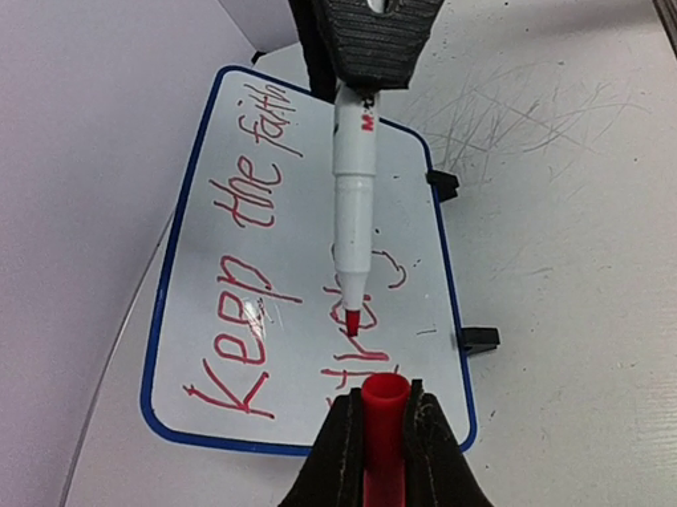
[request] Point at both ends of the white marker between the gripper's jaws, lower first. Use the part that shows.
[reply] (353, 336) and (358, 84)
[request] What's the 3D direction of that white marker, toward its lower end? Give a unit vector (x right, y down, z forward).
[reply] [-0.01, 0.98, 0.20]
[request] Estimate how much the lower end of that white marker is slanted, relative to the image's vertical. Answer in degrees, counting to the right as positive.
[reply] -1
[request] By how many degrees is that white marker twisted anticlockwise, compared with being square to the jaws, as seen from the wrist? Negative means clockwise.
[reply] -2
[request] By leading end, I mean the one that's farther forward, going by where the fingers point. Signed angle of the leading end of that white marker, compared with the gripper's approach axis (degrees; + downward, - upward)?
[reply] -66
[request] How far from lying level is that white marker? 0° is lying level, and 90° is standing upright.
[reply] 37°.
